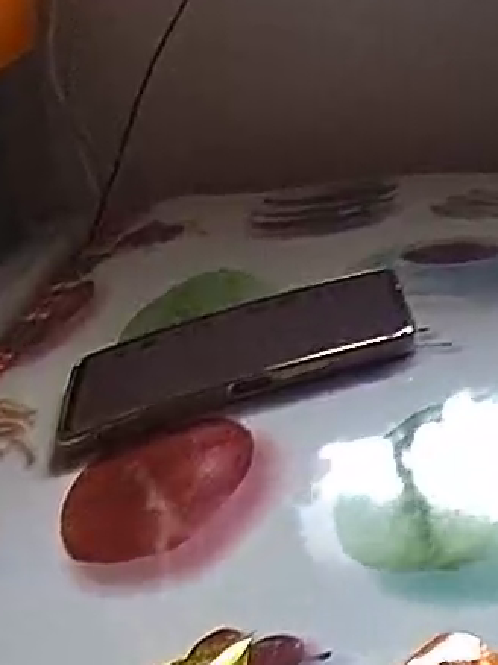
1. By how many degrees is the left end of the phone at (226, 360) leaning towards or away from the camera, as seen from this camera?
away from the camera by 4 degrees
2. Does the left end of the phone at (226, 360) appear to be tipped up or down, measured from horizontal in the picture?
down
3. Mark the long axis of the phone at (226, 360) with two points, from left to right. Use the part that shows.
(46, 429) and (412, 307)
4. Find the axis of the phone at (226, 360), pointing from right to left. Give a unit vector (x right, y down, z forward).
x=-0.97, y=0.24, z=0.04
